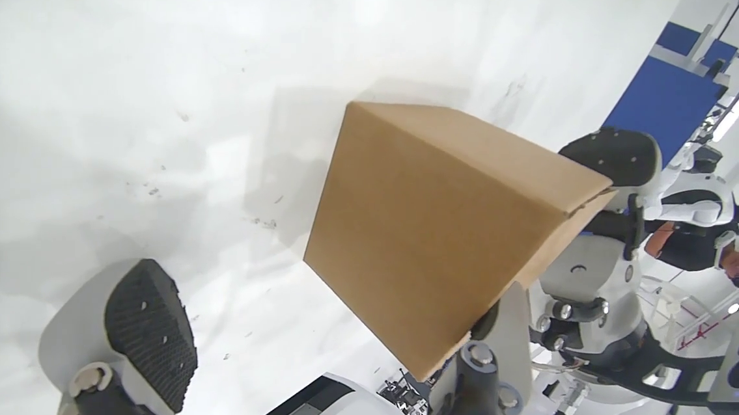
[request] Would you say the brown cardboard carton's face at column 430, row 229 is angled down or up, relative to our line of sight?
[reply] Down.
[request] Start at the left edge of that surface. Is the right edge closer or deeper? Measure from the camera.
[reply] Closer.
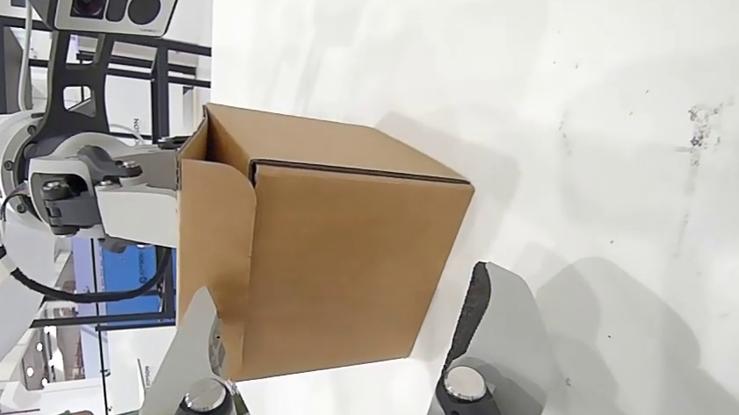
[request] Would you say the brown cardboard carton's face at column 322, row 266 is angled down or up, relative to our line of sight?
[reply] Down.
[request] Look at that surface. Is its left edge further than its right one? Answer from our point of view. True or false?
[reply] False.
